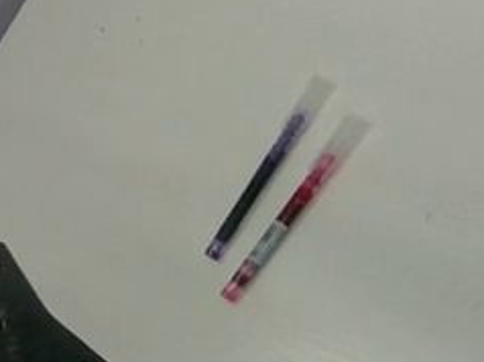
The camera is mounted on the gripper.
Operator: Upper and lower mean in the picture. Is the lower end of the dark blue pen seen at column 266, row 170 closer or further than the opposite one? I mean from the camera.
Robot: closer
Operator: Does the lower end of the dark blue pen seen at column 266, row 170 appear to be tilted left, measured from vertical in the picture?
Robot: yes
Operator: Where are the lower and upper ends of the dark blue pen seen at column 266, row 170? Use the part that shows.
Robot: column 209, row 257 and column 325, row 78
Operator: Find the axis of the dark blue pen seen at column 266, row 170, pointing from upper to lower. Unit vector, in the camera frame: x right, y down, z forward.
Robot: [-0.52, 0.83, -0.19]
